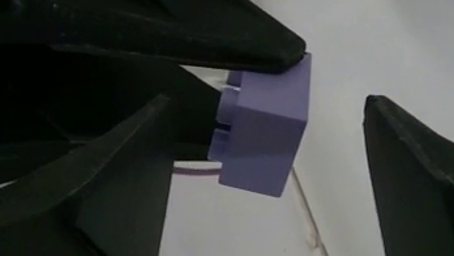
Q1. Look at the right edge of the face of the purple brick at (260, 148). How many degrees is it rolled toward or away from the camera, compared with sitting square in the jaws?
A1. 9° toward

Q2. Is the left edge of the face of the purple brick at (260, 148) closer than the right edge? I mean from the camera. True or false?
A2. false

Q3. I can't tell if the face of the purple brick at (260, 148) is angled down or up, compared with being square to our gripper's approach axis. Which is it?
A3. up

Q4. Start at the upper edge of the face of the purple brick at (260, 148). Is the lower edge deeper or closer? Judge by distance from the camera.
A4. deeper

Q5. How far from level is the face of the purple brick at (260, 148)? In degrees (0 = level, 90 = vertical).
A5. 56°

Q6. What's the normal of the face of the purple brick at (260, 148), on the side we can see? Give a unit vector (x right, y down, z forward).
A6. [-0.23, 0.66, -0.72]

